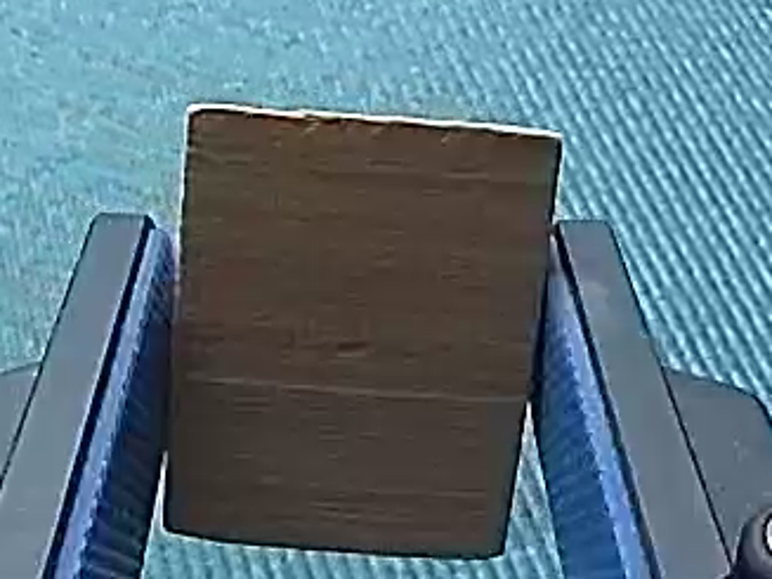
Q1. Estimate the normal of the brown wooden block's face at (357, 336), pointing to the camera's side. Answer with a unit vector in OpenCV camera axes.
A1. (0.00, 0.34, -0.94)

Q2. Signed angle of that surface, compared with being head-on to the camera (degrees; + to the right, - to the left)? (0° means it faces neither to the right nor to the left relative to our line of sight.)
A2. -1

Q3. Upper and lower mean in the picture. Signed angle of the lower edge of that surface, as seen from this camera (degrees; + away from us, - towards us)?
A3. 22

